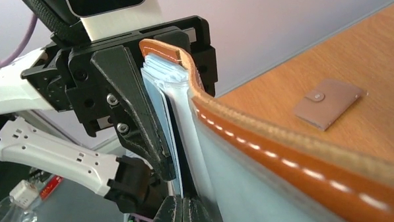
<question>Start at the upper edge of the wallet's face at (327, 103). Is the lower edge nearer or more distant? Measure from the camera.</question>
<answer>Nearer.</answer>
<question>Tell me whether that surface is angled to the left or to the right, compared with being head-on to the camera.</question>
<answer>Left.</answer>
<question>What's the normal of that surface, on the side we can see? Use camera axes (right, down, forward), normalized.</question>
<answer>x=-0.44, y=-0.63, z=-0.64</answer>
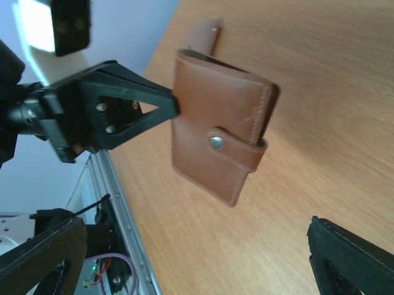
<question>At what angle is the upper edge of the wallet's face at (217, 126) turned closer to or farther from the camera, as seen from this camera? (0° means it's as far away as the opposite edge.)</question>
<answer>21 deg closer.</answer>
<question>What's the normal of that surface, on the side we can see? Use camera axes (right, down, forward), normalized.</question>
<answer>x=-0.63, y=0.35, z=-0.70</answer>
